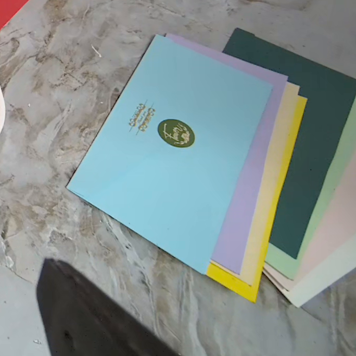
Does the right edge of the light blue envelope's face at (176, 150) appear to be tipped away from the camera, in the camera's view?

yes

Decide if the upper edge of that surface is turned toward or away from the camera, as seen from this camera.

away from the camera

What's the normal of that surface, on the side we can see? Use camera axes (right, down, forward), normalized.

[0.54, -0.37, -0.76]

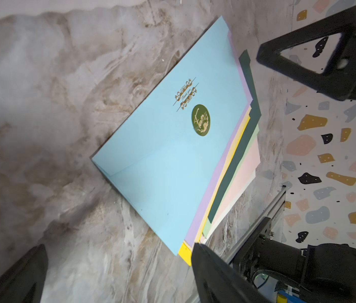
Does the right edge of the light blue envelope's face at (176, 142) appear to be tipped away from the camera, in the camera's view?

yes

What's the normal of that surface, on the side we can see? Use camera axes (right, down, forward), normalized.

[0.82, 0.04, -0.57]

